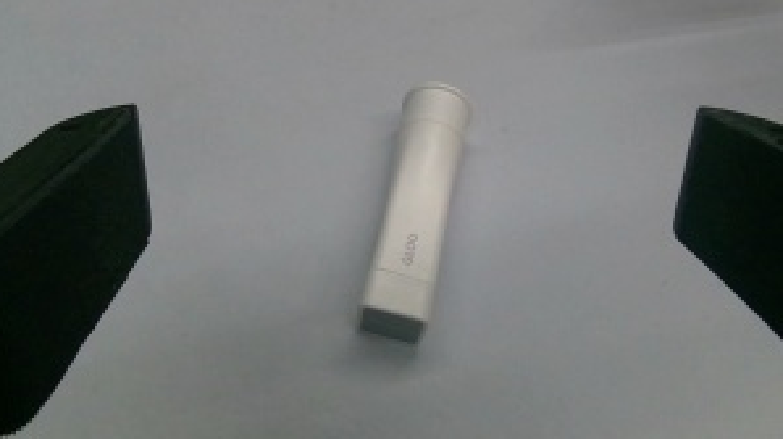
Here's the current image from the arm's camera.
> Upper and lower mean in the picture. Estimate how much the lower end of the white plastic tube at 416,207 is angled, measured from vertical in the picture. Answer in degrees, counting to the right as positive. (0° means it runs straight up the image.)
-13
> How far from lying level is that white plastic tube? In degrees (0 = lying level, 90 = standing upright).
3°
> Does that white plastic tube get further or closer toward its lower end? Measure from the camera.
Closer
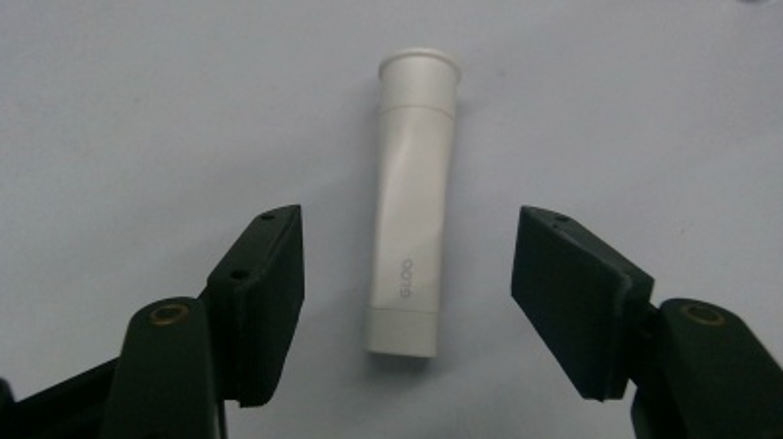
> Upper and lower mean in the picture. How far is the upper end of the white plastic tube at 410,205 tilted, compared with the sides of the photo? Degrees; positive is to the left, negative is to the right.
-3
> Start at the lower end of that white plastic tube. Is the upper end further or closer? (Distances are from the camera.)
Further
